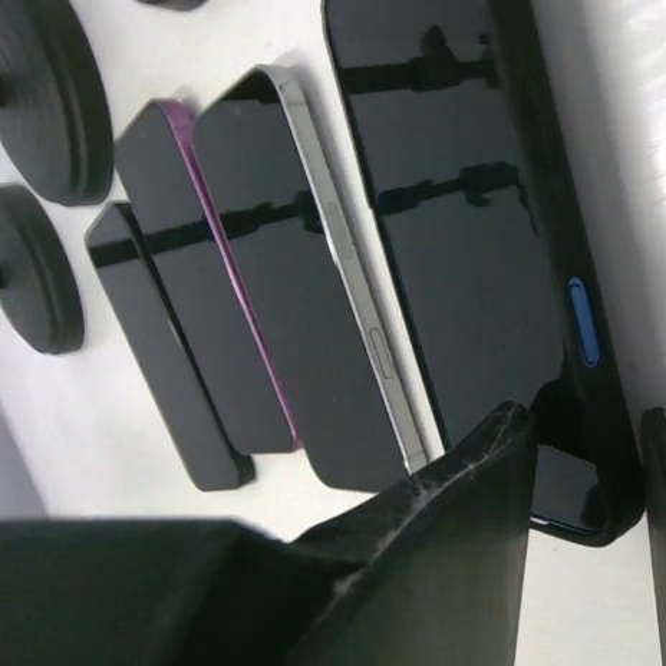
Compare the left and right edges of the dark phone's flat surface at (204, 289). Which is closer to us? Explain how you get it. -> Normal (right, down, forward): [-0.82, 0.30, -0.49]
Result: right
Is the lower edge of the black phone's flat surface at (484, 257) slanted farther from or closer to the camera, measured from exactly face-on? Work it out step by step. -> Normal (right, down, forward): [-0.86, 0.27, -0.44]
Result: farther
